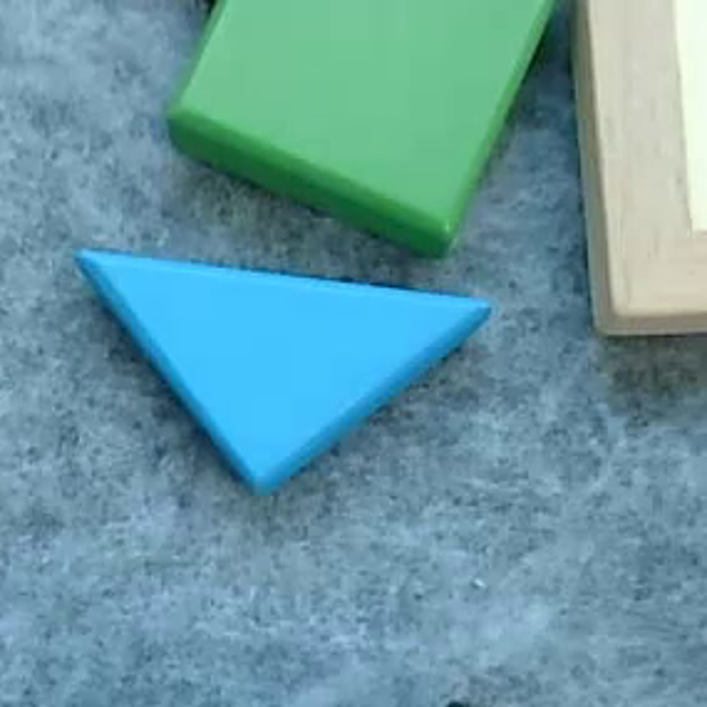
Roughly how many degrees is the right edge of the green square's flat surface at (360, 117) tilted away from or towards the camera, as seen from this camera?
Away by 4°

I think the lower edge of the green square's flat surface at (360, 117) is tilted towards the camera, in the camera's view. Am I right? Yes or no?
Yes

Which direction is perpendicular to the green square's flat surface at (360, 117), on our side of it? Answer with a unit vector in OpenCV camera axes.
x=0.05, y=-0.25, z=-0.97

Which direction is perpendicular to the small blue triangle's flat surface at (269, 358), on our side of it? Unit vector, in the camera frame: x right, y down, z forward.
x=0.08, y=-0.27, z=-0.96

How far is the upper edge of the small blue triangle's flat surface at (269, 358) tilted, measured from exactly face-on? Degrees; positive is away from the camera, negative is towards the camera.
16

